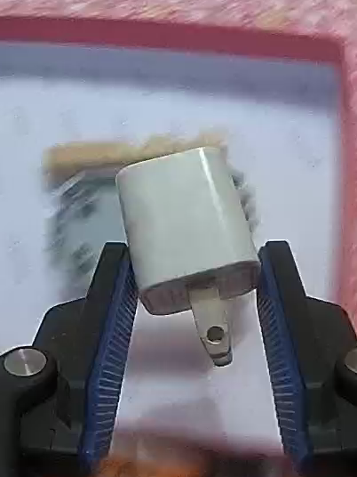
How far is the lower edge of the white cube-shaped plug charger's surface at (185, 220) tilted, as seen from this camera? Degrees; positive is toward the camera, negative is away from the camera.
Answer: 23
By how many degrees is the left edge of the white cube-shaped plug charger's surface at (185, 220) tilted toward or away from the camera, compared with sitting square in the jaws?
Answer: 9° away from the camera
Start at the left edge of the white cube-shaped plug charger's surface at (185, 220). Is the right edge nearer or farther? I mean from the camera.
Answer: nearer
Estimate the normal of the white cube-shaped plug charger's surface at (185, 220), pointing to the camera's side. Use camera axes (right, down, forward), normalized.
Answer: [-0.19, -0.36, -0.91]
